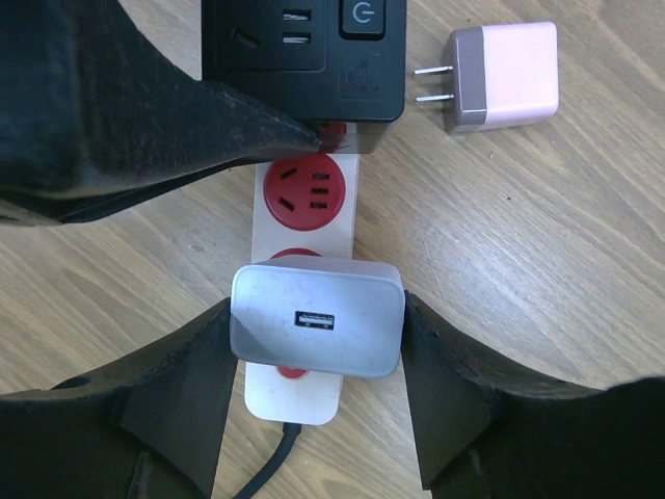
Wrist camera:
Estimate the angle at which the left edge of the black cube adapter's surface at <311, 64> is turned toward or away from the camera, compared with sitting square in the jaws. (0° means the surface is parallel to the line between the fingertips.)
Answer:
Away by 3 degrees
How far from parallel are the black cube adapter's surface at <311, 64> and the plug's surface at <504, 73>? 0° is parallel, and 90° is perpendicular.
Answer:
3 degrees
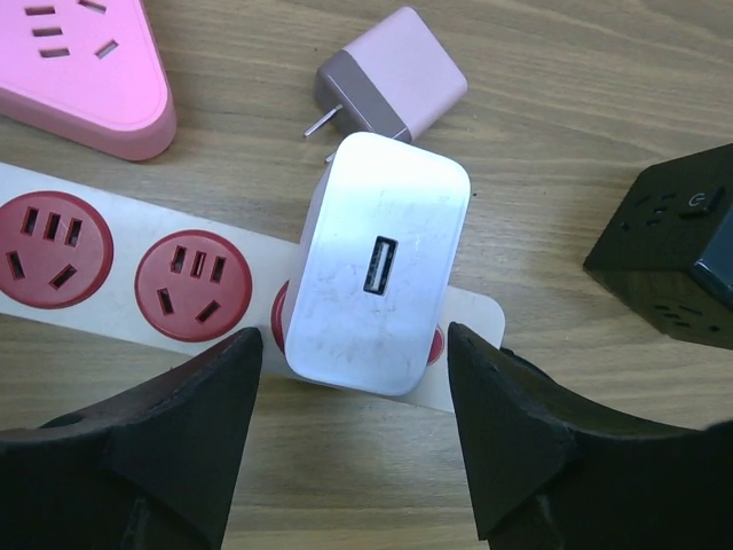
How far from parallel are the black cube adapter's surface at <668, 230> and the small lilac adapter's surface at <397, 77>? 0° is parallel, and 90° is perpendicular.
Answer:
90 degrees
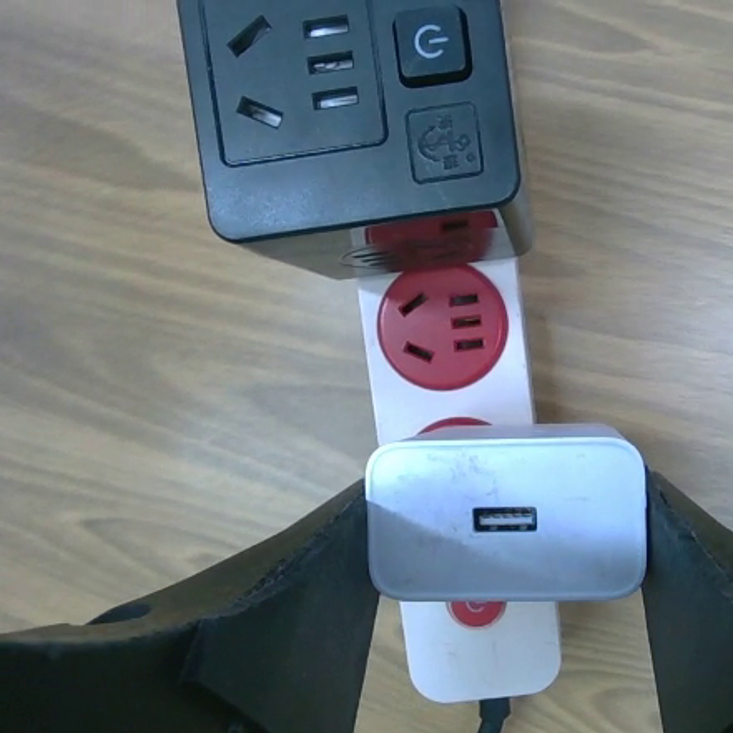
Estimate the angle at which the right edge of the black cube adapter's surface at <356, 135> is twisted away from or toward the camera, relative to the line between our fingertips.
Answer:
Away by 1 degree
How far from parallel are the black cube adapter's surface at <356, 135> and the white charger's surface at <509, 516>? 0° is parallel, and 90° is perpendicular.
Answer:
6 degrees
